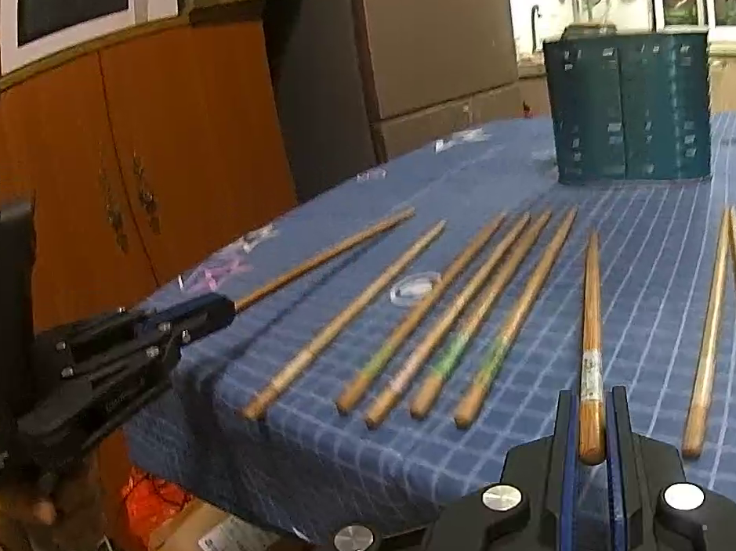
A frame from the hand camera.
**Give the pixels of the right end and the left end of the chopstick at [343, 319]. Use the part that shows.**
[446, 222] and [247, 420]

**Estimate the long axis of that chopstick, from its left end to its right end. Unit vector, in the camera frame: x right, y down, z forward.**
(0.53, -0.45, 0.72)

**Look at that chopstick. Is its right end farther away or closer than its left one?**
farther away

